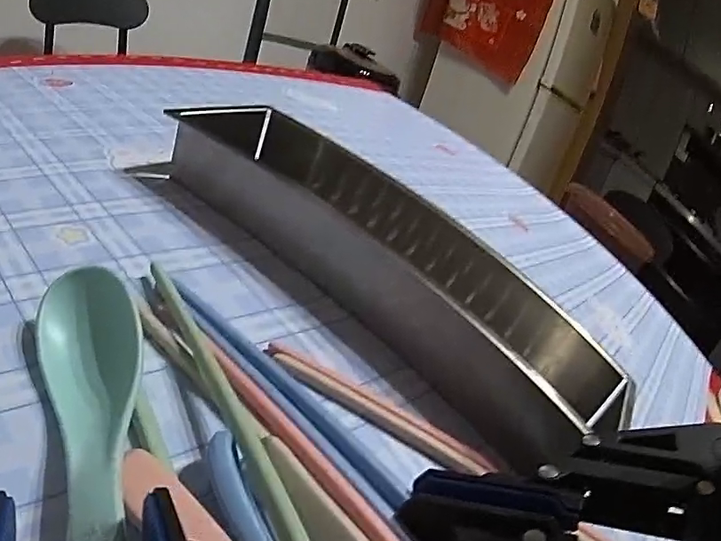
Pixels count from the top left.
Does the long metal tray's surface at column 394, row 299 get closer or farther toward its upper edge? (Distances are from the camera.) closer
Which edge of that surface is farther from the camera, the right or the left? left
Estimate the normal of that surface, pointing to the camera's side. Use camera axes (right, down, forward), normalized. (-0.55, 0.31, -0.78)
